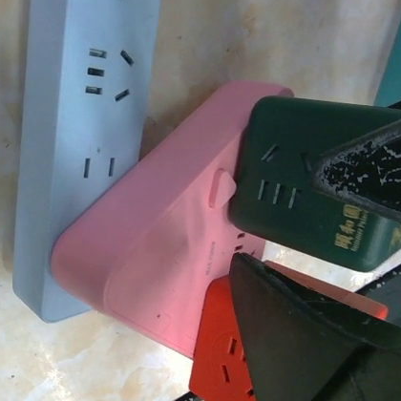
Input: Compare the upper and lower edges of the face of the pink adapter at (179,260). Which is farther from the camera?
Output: The lower edge
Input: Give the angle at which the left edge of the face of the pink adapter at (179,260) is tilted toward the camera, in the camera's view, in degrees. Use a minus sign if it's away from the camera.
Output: 52
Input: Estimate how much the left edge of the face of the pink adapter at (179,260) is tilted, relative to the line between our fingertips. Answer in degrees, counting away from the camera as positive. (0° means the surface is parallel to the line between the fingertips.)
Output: -39
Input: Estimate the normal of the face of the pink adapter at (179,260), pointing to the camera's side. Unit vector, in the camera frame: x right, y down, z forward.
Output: (0.77, 0.24, -0.59)
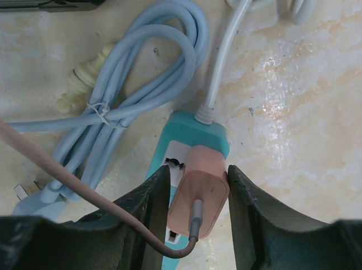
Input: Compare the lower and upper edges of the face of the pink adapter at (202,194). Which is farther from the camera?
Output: The lower edge
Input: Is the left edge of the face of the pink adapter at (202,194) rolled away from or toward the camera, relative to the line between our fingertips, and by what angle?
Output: Away from the camera by 3°
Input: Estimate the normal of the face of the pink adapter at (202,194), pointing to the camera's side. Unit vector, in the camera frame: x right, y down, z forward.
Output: (-0.14, 0.20, -0.97)
